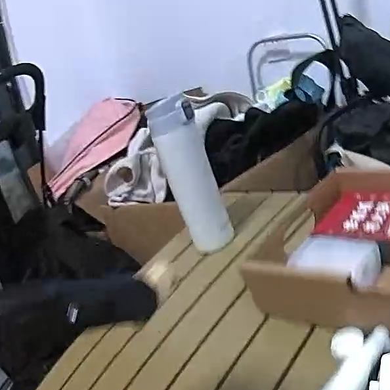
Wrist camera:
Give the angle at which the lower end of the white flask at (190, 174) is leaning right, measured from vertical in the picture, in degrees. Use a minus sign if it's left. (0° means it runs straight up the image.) 18
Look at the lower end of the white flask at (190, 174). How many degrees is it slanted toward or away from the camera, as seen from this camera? 17 degrees away from the camera
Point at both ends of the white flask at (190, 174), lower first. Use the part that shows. (216, 251) and (167, 96)
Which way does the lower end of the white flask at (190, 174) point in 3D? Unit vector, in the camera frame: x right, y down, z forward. (0.33, 0.88, 0.34)
